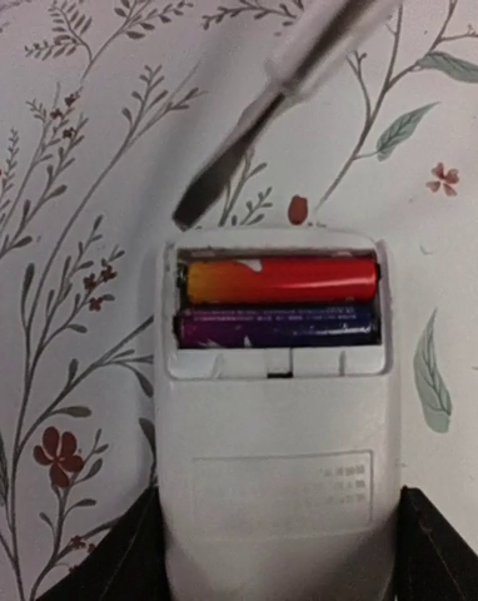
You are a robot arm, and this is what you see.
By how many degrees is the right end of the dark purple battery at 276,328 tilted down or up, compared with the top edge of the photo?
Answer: 1° up.
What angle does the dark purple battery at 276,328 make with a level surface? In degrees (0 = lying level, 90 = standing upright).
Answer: 1°.
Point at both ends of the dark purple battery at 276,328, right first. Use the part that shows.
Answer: 377,326 and 175,328
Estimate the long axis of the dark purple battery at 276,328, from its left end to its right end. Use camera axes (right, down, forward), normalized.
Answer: x=1.00, y=-0.01, z=-0.03
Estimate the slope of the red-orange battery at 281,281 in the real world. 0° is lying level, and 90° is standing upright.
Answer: 0°.
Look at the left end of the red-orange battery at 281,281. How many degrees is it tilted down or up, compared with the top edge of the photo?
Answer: 1° down.
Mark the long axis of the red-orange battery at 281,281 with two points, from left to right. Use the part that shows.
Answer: 185,282 and 377,280
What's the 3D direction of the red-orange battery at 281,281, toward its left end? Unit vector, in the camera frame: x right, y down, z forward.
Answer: x=-1.00, y=0.01, z=0.04
